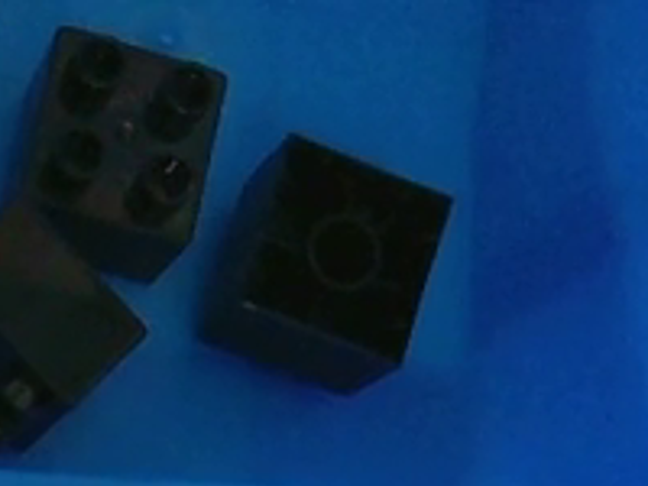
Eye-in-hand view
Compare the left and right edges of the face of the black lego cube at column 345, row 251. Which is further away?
right
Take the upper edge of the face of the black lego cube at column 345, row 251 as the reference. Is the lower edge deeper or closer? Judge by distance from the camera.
closer
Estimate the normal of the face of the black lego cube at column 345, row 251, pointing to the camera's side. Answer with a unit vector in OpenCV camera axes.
x=0.27, y=-0.33, z=-0.90
